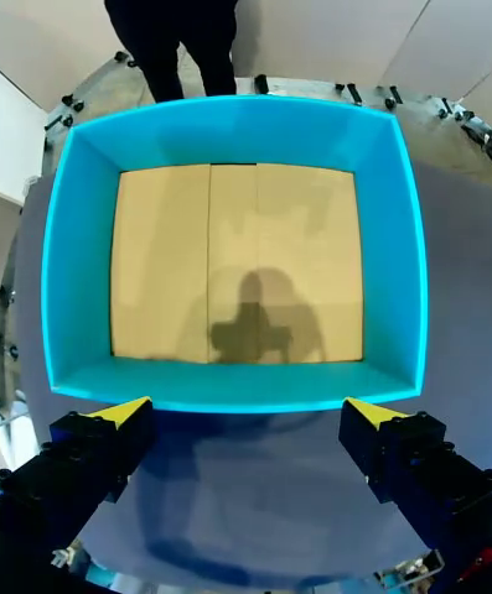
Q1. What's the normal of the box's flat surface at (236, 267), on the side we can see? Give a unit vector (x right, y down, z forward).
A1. [-0.01, -0.01, -1.00]

